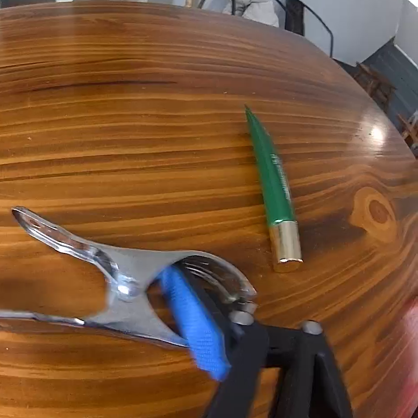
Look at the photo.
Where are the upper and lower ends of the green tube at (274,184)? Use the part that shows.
(248,106) and (288,265)
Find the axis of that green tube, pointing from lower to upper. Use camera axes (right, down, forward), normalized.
[-0.06, -0.84, 0.55]
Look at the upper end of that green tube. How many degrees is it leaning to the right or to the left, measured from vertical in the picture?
Left by 14 degrees
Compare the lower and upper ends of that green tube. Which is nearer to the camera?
Lower
